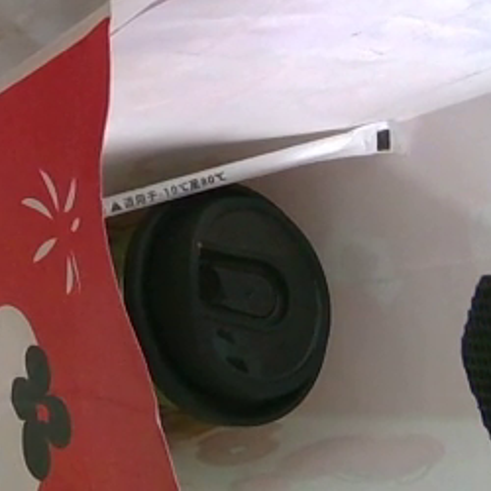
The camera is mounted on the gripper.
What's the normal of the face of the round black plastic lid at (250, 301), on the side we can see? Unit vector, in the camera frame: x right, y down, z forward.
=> [0.59, -0.21, -0.78]
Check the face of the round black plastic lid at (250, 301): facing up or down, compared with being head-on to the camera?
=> Up
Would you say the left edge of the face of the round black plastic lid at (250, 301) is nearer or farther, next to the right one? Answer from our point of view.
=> Nearer
